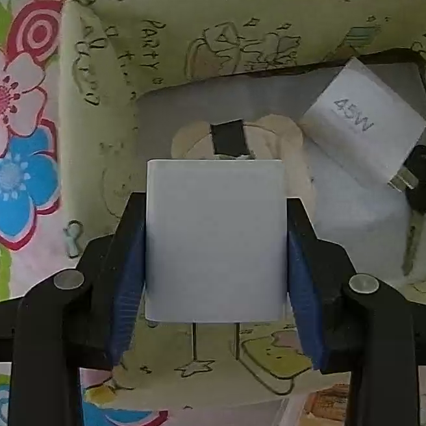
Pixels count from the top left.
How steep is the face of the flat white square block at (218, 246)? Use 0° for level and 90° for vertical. 5°
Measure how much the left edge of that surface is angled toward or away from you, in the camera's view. 3° toward me
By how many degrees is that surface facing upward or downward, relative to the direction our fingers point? 32° upward
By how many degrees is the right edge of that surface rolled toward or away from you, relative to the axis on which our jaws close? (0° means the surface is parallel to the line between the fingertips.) 1° away from me
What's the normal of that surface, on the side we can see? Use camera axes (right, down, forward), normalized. [0.04, -0.01, -1.00]
